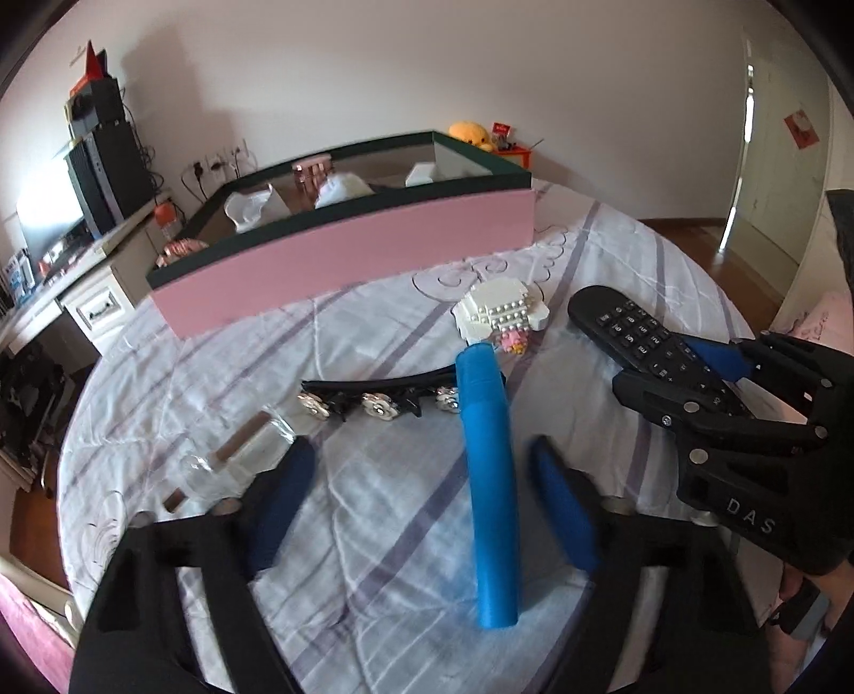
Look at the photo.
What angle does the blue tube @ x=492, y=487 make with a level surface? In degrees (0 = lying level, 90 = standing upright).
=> 10°
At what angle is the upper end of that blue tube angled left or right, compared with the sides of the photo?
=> left by 6°
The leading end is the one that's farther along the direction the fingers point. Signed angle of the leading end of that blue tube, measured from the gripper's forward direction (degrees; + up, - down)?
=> 41
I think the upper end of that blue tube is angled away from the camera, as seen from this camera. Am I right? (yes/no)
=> yes
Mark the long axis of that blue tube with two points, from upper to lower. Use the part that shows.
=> x=473, y=344 and x=502, y=627
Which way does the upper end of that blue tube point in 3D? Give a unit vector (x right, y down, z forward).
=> [-0.05, -0.82, 0.57]
